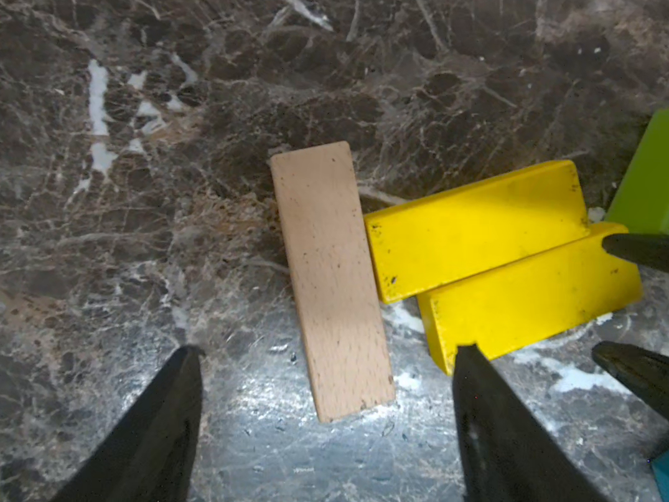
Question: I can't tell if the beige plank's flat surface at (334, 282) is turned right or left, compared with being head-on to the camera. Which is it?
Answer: Right

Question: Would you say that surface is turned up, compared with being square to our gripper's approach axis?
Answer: Yes

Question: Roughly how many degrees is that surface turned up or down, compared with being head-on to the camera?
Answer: 14 degrees down

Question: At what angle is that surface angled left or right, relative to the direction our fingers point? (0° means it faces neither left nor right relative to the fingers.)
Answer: 12 degrees right

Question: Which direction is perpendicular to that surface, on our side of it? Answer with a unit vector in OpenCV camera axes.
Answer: x=0.19, y=0.18, z=-0.96

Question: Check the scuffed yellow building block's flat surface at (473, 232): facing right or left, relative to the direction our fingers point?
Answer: Right

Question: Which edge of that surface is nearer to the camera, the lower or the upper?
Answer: Upper

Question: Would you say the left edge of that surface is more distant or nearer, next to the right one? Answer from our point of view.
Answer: Nearer

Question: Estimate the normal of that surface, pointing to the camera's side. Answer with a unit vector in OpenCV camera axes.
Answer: x=0.20, y=0.18, z=-0.96

